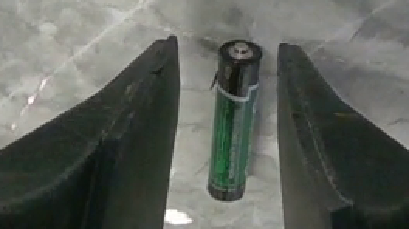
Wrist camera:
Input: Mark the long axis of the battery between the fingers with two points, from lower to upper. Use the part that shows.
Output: 225,200 and 241,40
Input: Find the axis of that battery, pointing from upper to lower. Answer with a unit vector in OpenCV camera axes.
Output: x=-0.07, y=0.86, z=0.51
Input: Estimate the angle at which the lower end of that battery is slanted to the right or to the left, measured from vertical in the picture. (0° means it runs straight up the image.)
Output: to the left by 6°
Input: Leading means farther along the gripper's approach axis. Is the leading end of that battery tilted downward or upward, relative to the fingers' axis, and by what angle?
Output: upward by 59°
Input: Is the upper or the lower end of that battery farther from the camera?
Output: the lower end
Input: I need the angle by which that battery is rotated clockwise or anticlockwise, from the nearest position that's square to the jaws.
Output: clockwise by 6°
